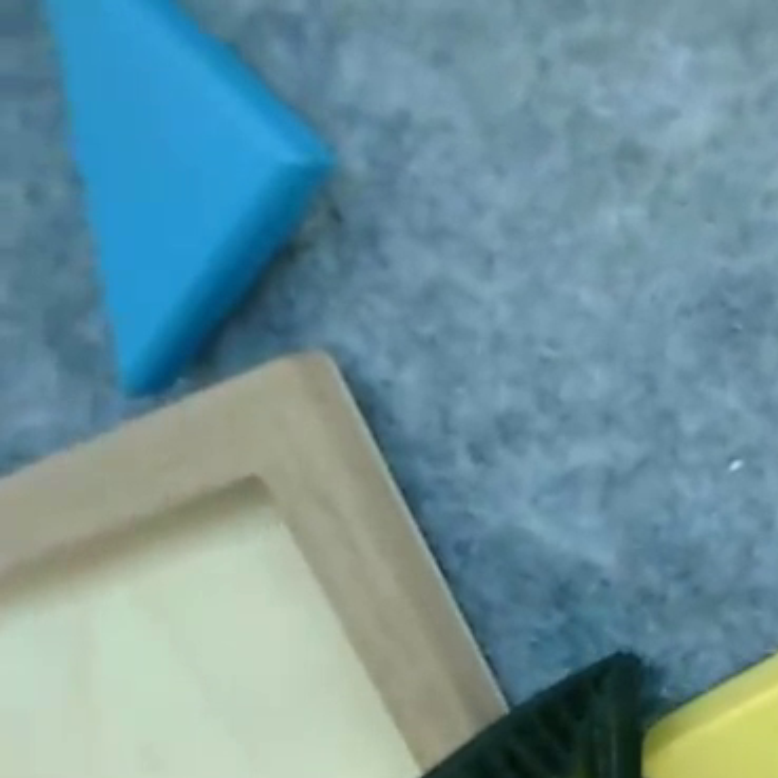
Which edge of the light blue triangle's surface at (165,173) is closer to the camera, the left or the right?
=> Right
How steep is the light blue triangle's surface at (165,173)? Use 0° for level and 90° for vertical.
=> 3 degrees
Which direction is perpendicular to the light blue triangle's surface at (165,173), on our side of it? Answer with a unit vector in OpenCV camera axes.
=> [-0.43, 0.17, -0.89]
